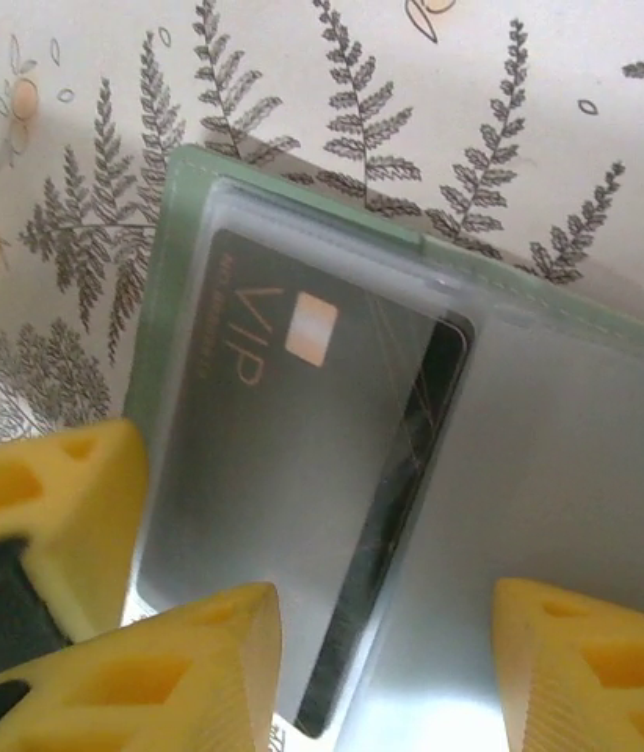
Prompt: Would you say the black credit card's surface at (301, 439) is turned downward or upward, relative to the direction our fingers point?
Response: Up

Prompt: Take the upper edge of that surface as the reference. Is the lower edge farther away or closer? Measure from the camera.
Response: Farther away

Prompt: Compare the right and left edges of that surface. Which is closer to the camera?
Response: The right edge

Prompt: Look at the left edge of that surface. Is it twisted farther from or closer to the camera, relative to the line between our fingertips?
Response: Farther

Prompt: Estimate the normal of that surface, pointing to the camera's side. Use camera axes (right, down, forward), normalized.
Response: x=-0.59, y=0.08, z=-0.81

